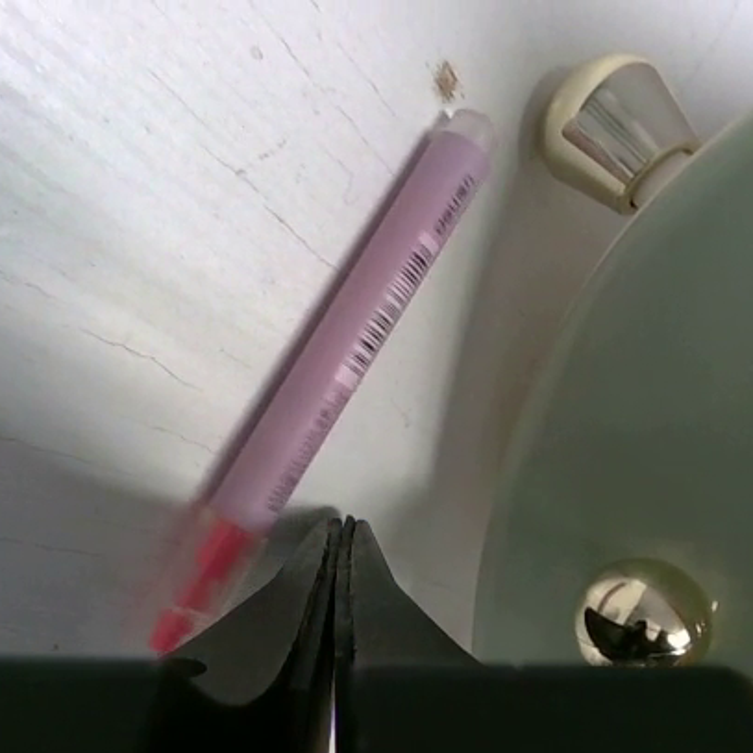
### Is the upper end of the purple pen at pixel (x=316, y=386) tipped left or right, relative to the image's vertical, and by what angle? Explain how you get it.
Ends: upper (x=483, y=115); lower (x=155, y=650)
Result: 32 degrees right

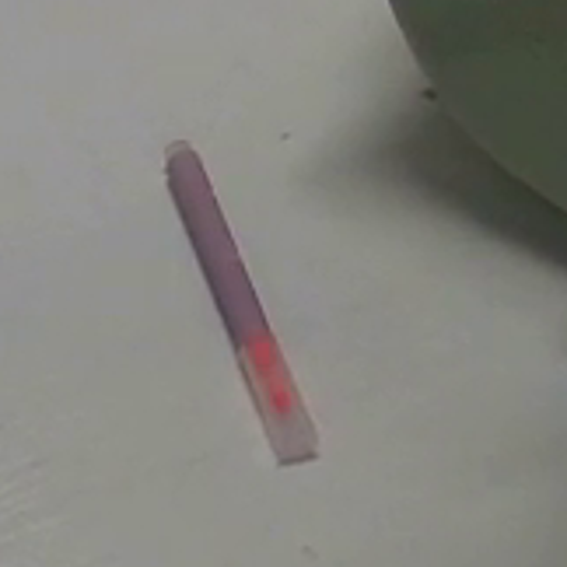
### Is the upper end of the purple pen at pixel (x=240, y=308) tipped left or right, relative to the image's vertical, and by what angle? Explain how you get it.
Ends: upper (x=172, y=145); lower (x=302, y=461)
Result: 22 degrees left

